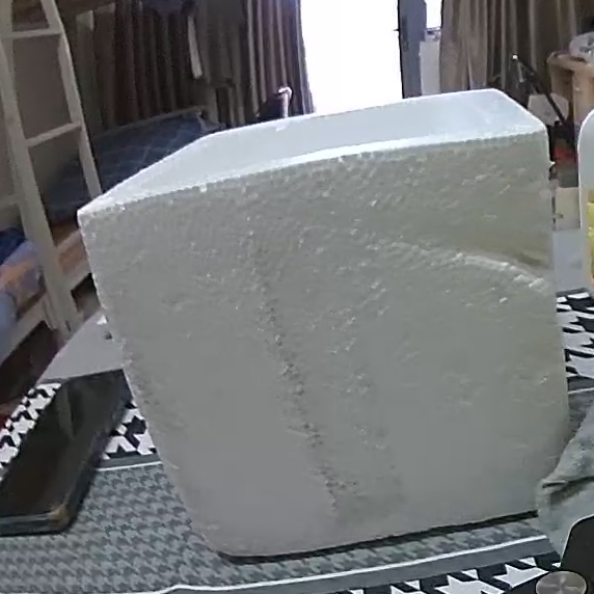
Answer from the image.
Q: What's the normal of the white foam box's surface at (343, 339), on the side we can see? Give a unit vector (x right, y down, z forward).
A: x=-0.15, y=0.39, z=-0.91
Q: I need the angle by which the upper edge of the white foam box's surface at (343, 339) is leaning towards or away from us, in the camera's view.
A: 27 degrees towards
